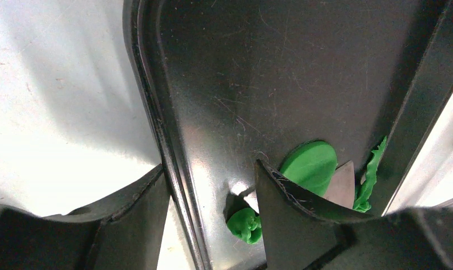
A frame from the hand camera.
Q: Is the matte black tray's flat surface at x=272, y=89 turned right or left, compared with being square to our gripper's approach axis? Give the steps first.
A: Normal (right, down, forward): [0.45, 0.51, -0.73]
Fingers: [-0.03, -0.77, 0.64]
Result: Right
